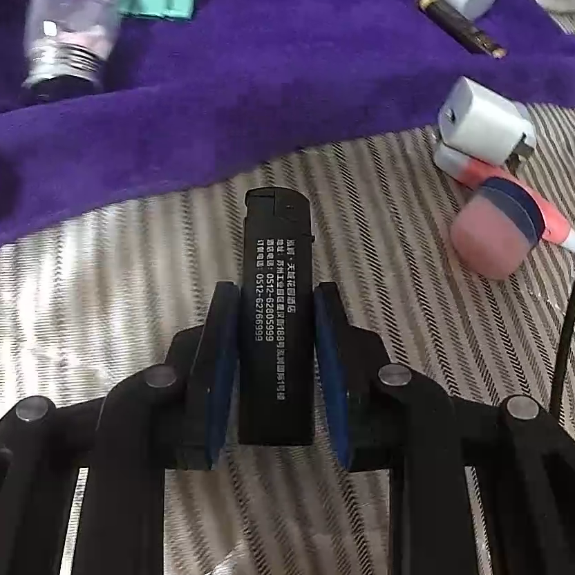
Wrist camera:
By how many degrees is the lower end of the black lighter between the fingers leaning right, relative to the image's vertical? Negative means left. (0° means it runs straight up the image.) -1
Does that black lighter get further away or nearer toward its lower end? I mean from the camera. nearer
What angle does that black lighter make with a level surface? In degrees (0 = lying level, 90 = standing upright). 2°
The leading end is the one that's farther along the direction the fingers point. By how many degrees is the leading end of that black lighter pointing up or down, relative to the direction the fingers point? 45° up
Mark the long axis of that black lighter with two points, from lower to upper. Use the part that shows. x=273, y=446 and x=278, y=187
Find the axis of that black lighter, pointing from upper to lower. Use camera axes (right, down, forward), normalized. (-0.01, 0.96, -0.28)
